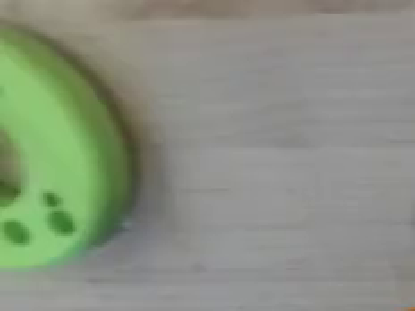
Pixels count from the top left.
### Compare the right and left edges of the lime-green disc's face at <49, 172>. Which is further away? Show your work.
Normal (right, down, forward): (-0.49, 0.22, -0.84)
Result: The left edge.

